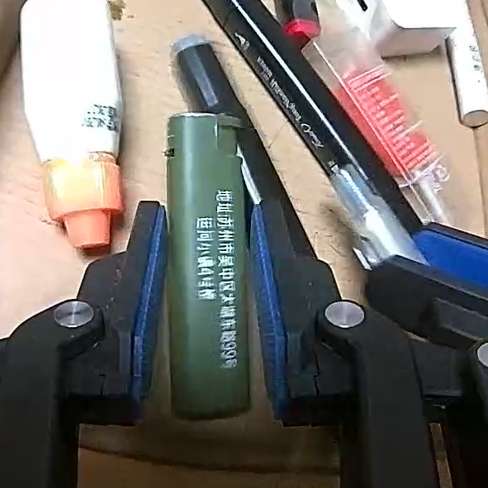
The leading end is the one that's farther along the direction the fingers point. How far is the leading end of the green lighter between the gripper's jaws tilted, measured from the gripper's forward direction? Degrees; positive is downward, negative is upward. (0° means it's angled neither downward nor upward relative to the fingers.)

-54

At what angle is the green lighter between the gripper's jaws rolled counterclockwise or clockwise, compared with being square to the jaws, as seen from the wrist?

3 degrees counterclockwise

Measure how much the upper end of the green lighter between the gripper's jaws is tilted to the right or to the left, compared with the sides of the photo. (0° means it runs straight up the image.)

3 degrees to the left

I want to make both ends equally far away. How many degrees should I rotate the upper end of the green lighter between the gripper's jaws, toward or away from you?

turn it 1 degree toward me

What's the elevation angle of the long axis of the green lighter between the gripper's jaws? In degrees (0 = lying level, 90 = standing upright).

10 degrees

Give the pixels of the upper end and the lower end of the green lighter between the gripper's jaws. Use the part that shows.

(201, 112) and (215, 419)

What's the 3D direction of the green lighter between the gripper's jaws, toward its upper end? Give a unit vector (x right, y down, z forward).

(-0.06, -1.00, 0.05)

